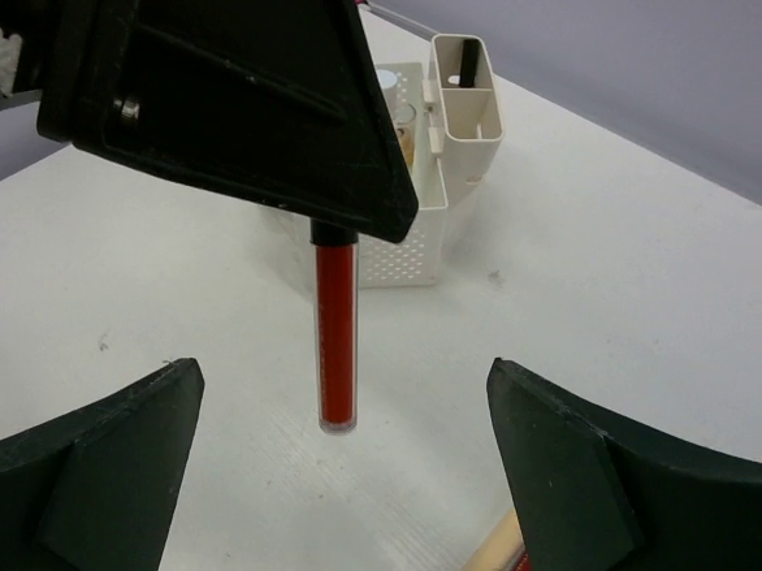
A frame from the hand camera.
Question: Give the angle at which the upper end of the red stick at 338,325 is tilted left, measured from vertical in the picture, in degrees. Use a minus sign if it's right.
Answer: 0

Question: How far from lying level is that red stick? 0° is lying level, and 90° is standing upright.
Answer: 60 deg

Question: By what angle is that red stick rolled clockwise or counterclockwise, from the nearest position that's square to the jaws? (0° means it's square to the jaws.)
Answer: 1 deg clockwise

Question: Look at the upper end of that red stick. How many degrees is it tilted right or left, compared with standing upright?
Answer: 7 deg right

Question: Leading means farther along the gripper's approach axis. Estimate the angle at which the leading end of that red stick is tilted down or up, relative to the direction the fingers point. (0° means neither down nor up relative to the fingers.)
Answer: 66 deg up

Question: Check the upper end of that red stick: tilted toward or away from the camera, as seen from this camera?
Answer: toward the camera

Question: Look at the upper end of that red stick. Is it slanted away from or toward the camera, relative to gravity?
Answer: away from the camera

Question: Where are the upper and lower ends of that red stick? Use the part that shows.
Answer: 338,221 and 337,431

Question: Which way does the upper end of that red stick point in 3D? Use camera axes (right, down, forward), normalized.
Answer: [0.04, -0.92, -0.40]

